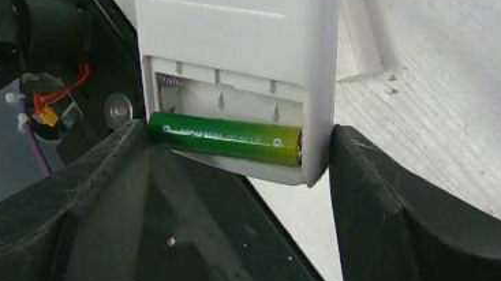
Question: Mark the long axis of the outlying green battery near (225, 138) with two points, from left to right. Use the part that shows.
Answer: (148, 127) and (302, 149)

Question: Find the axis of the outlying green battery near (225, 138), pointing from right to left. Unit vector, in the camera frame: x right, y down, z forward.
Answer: (-0.93, -0.13, 0.34)

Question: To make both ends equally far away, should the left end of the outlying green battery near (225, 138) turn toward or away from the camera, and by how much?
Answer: turn it toward the camera by 23 degrees

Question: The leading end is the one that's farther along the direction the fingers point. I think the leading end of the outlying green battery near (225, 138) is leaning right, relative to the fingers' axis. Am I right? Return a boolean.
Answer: false

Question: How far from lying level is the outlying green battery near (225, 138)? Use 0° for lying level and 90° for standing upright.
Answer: 12 degrees

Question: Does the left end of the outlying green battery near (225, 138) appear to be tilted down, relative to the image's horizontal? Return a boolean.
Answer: false

